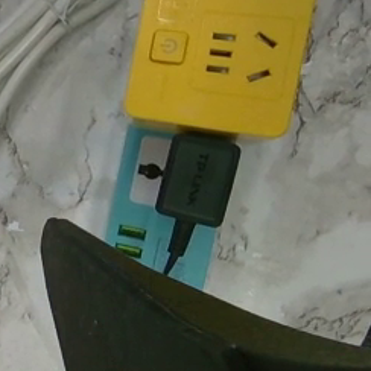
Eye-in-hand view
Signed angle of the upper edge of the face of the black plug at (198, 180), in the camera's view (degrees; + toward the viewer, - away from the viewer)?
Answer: 1
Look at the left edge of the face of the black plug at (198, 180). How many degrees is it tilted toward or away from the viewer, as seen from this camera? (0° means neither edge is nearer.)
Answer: 5° toward the viewer
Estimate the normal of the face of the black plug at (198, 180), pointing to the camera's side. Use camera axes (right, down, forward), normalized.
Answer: (0.06, 0.03, -1.00)
